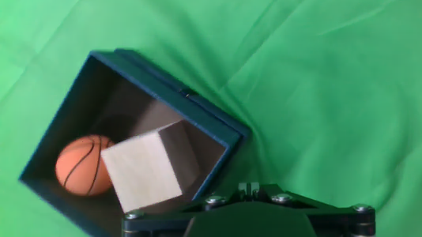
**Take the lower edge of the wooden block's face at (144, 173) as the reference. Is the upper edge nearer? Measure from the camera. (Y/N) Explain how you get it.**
Normal (right, down, forward): [-0.25, 0.15, -0.96]
Result: Y

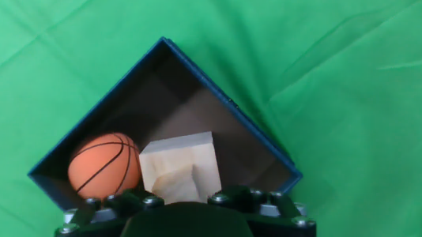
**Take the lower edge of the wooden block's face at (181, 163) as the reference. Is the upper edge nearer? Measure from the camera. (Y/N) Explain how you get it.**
Normal (right, down, forward): [0.03, 0.07, -1.00]
Result: Y

